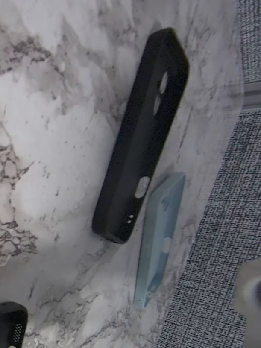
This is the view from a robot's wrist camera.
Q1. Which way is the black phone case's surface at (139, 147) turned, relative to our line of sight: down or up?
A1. down

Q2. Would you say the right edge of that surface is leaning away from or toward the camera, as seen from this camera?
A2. away

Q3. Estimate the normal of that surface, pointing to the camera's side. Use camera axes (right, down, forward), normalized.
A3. (0.98, 0.12, -0.18)

